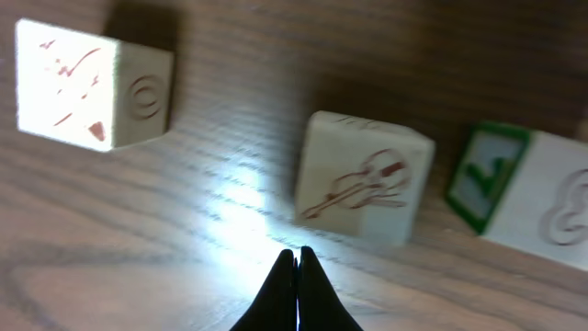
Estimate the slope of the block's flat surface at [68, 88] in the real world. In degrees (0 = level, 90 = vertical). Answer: 1 degree
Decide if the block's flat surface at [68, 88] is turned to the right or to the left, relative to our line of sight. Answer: To the left
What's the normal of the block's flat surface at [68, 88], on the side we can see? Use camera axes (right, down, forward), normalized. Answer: [-0.11, 0.24, -0.97]
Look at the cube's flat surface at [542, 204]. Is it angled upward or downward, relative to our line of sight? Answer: Downward
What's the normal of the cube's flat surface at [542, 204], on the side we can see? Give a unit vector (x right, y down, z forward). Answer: [-0.13, 0.24, -0.96]
